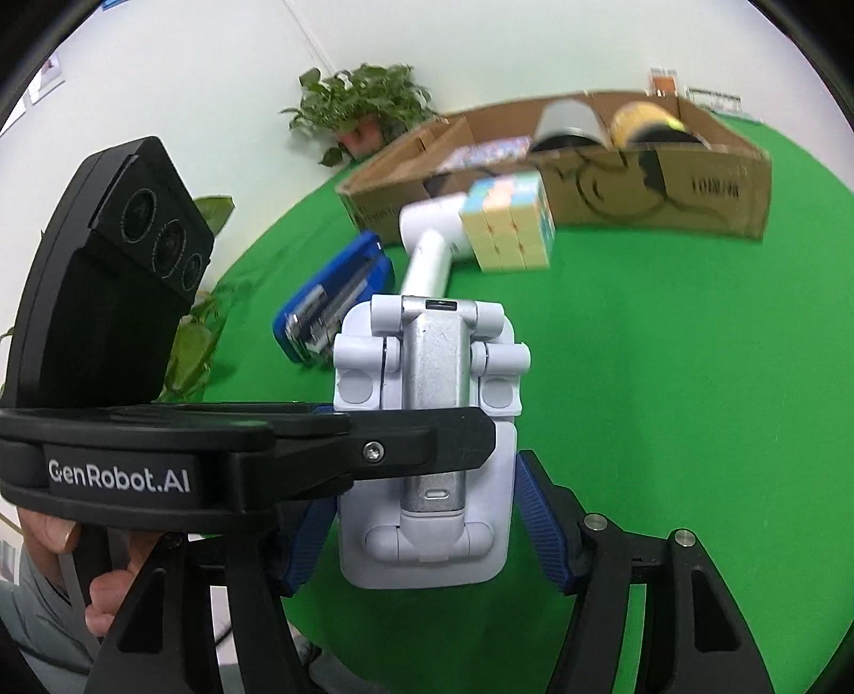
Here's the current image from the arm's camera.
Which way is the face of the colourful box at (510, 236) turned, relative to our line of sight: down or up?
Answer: Down.
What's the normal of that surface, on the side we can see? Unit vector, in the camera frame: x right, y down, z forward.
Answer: (-0.25, 0.69, -0.68)
